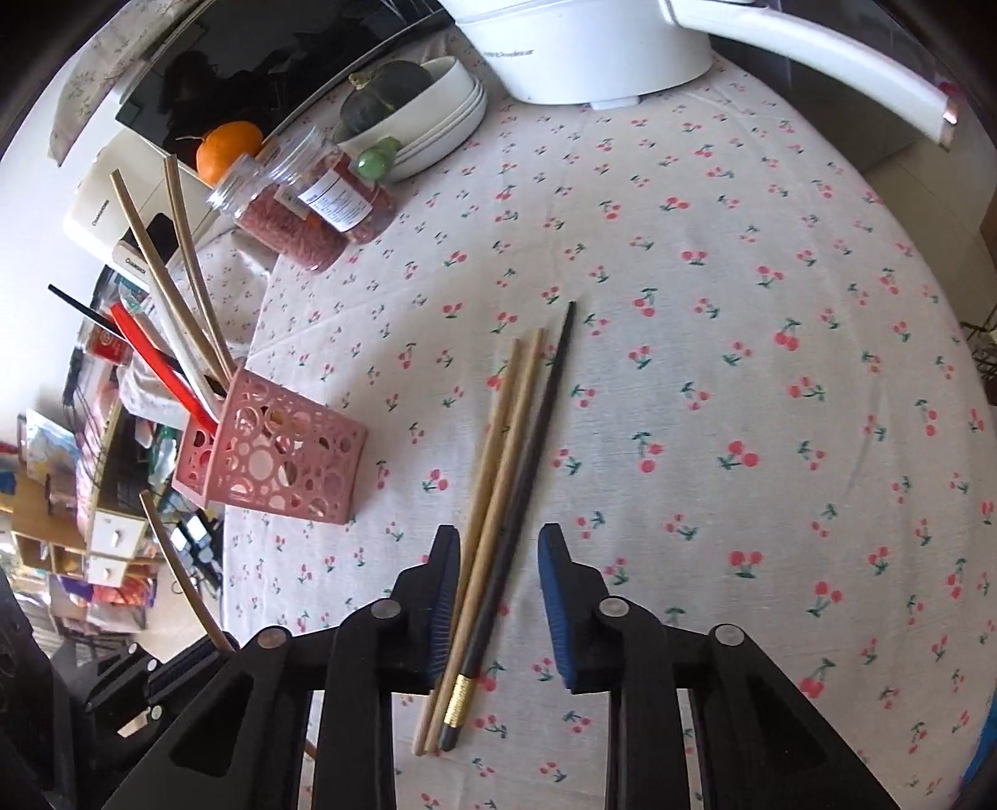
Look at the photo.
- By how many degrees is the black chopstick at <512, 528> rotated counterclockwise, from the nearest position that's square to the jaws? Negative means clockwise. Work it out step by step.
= Ends: upper <574, 301>; lower <442, 749>
Axis, lower to upper (right, down, forward): [0.28, -0.93, 0.25]
Fingers: [0.01, -0.17, 0.99]
Result: -18
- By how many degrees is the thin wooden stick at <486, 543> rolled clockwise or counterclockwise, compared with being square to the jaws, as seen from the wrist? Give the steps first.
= Ends: upper <541, 329>; lower <429, 752>
Axis, lower to upper (right, down, forward): [0.25, -0.93, 0.26]
Fingers: [0.01, -0.17, 0.99]
Result: CW by 16°.
